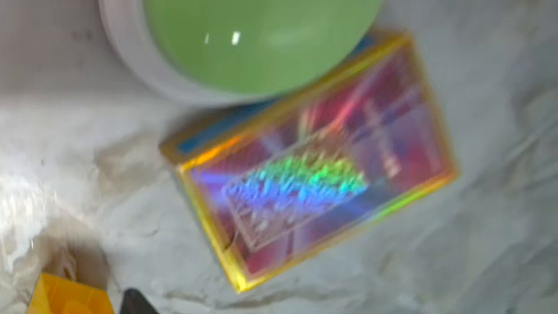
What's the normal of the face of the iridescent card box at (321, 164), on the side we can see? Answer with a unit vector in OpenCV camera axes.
(0.56, 0.34, -0.75)
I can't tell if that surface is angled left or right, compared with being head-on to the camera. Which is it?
right
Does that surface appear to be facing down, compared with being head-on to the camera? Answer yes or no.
yes
